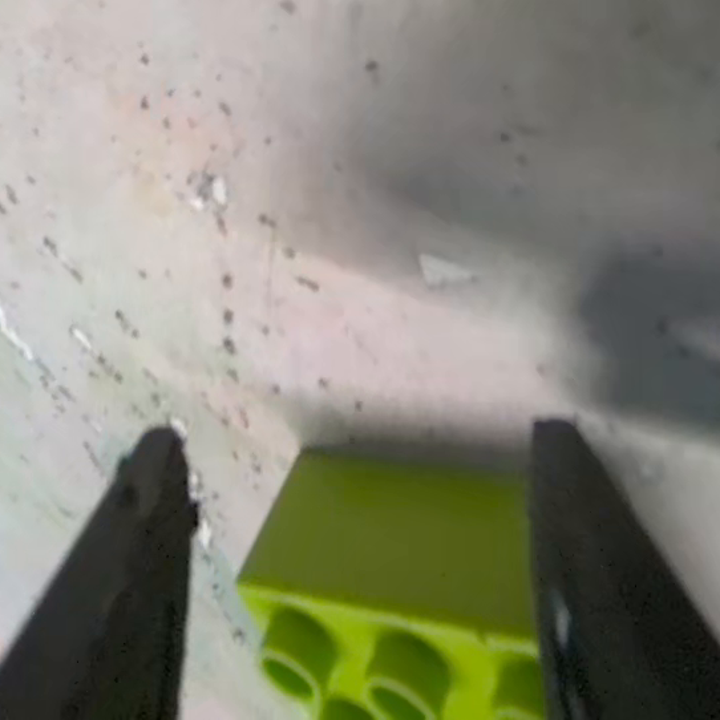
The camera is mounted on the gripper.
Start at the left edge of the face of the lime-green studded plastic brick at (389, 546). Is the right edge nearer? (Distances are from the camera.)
yes
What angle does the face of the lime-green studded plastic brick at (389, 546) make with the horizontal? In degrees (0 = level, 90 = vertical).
83 degrees
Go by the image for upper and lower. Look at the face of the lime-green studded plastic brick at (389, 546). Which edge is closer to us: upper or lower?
lower
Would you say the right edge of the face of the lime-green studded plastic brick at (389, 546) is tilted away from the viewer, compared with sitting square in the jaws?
no
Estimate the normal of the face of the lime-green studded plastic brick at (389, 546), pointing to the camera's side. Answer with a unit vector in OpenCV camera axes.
(-0.26, -0.78, -0.56)
